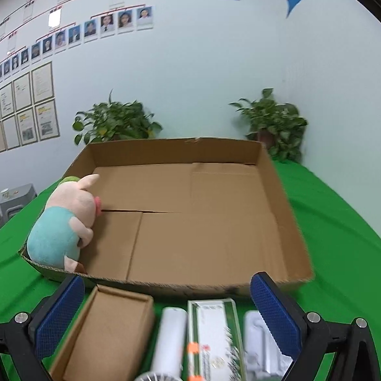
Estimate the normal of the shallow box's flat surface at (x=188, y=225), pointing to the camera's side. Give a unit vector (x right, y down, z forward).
(0.02, -0.77, -0.64)
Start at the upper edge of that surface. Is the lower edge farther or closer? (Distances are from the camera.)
closer
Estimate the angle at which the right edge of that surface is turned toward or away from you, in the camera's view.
away by 2 degrees
